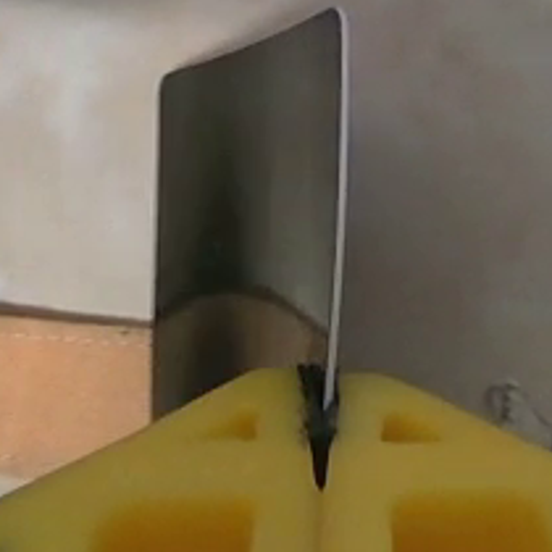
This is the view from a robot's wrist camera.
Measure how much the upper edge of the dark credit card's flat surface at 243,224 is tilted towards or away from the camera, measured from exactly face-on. 3 degrees away
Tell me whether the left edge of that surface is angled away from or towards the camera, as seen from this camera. away
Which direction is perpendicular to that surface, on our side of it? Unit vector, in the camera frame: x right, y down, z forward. x=-0.83, y=0.00, z=-0.56
